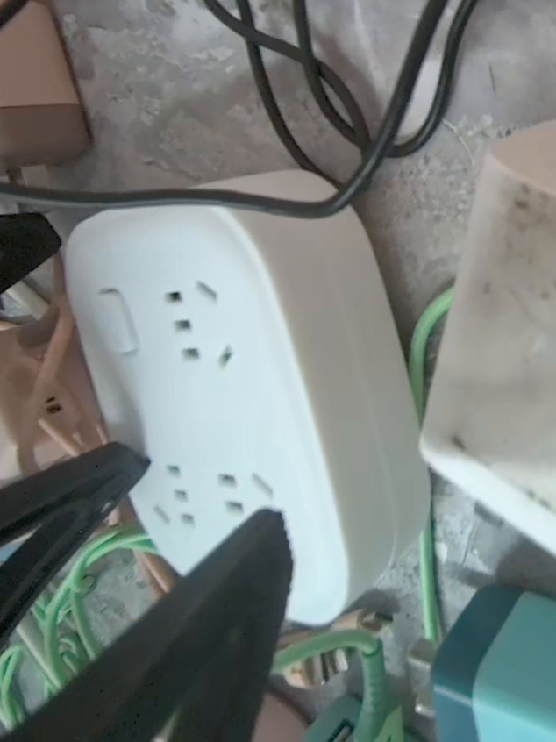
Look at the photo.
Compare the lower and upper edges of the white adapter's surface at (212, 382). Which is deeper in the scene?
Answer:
lower
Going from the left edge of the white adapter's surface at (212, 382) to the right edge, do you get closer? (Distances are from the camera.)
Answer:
yes
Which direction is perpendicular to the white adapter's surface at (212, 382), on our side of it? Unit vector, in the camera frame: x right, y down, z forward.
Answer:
[-0.76, 0.38, -0.53]
